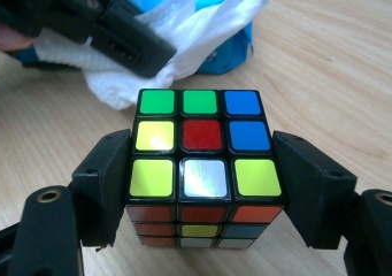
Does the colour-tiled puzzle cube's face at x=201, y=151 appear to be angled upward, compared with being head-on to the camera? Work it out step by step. Normal (right, down, forward): [0.07, -0.57, -0.82]
Result: Yes
